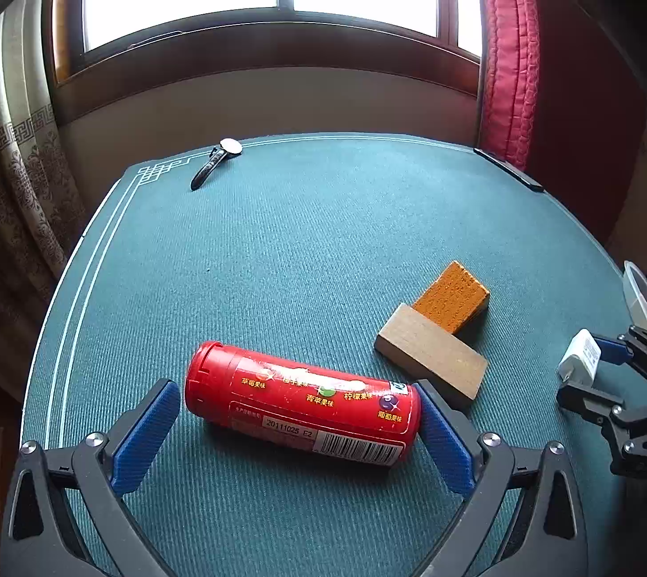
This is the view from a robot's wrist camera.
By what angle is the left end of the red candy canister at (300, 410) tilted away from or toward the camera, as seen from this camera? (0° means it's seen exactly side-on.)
4 degrees away
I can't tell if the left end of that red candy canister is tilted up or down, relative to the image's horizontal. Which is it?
up
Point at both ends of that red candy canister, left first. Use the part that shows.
(186, 374) and (418, 432)
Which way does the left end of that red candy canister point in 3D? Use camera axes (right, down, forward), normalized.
x=-0.98, y=-0.20, z=0.08
